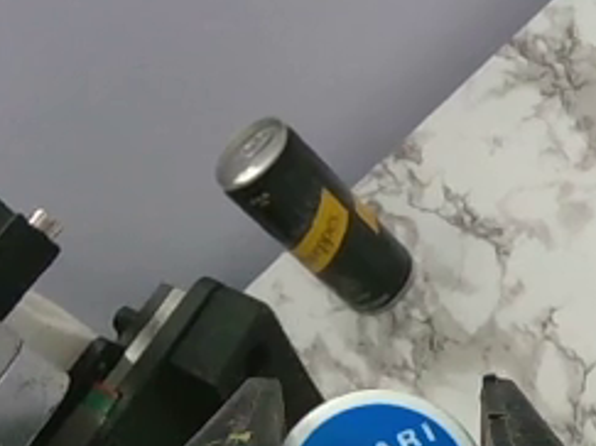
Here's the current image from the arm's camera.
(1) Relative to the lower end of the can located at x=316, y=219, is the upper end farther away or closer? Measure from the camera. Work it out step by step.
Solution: Ends: upper x=237, y=135; lower x=394, y=301
Axis, lower to upper (right, down, forward): x=-0.58, y=-0.60, z=-0.54
Result: closer
